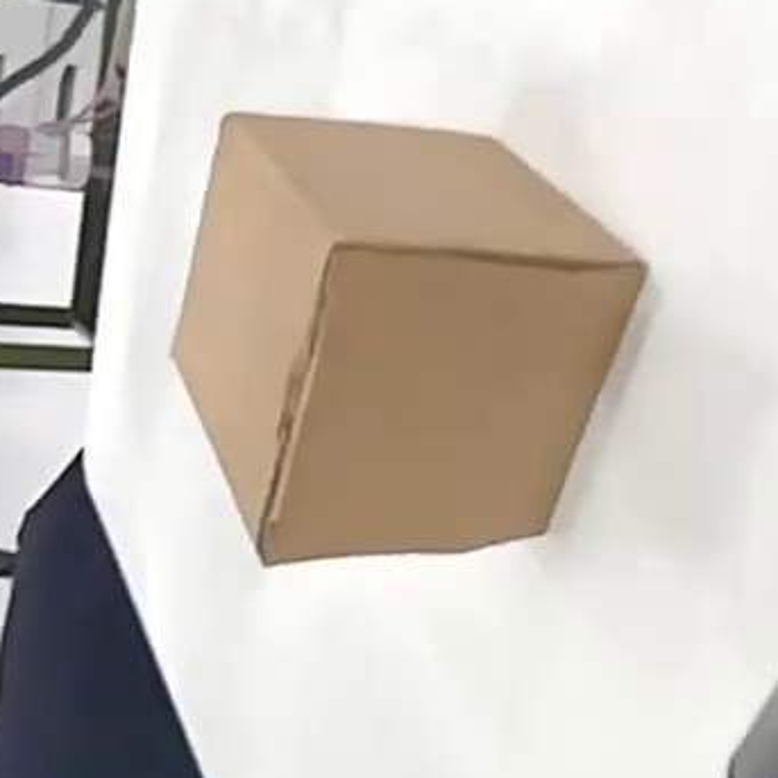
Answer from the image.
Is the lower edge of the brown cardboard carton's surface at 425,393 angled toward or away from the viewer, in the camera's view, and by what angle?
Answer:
away from the viewer by 36 degrees
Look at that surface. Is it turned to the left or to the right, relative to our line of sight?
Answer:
to the right
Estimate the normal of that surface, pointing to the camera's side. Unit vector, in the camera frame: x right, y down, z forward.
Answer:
x=0.29, y=0.56, z=-0.78
